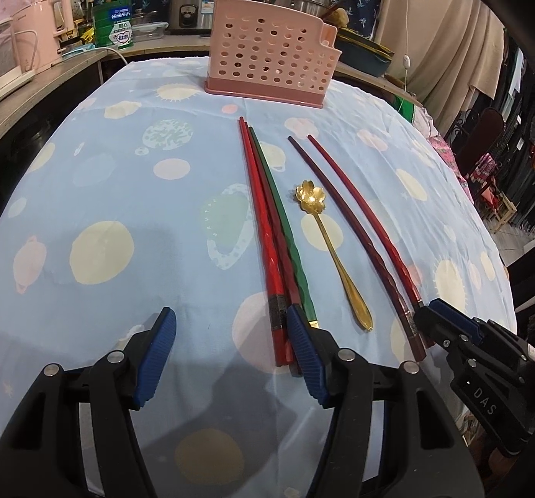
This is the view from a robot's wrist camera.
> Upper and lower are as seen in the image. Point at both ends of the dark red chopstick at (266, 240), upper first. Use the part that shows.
(240, 117) and (284, 365)
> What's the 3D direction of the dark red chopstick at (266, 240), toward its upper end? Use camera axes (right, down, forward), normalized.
(-0.15, -0.86, 0.49)
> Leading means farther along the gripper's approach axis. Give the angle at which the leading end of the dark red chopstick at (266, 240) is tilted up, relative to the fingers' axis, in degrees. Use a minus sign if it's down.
44
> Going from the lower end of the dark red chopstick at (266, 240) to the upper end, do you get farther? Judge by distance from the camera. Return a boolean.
true
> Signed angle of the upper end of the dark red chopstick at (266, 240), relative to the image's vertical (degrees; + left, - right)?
10
